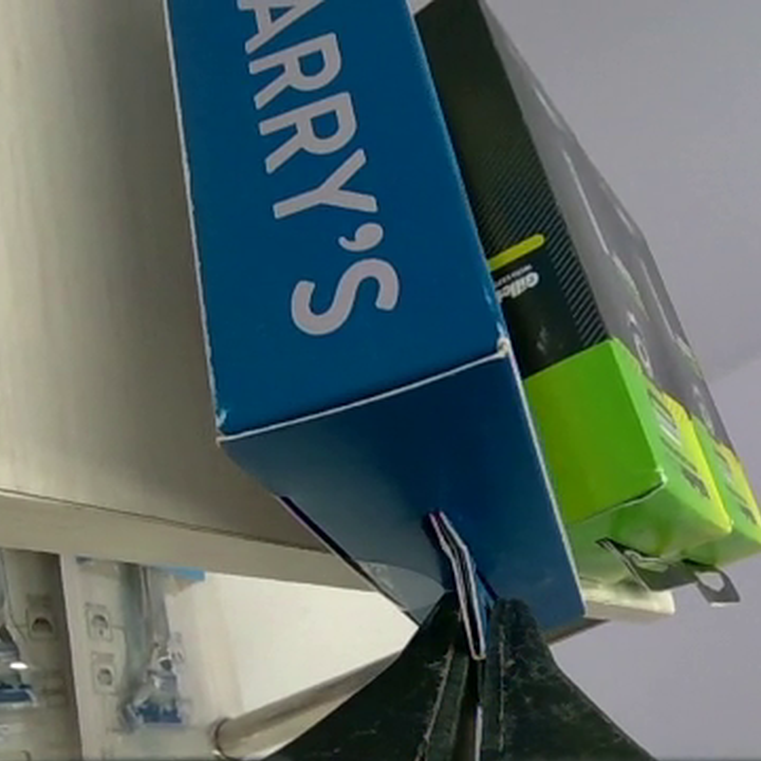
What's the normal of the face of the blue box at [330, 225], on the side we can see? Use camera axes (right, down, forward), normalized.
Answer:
x=-0.30, y=-0.47, z=-0.83
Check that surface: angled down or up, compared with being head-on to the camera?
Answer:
Up
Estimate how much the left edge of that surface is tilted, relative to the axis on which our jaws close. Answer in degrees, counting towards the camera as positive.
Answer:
-9
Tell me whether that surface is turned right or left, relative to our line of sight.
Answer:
Left
